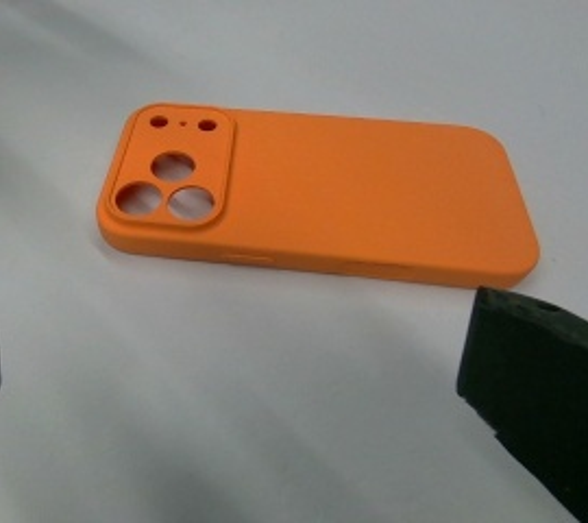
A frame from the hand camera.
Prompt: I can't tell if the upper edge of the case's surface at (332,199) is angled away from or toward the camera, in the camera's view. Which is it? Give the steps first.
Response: Normal (right, down, forward): [0.16, -0.57, -0.81]
Result: Away from the camera

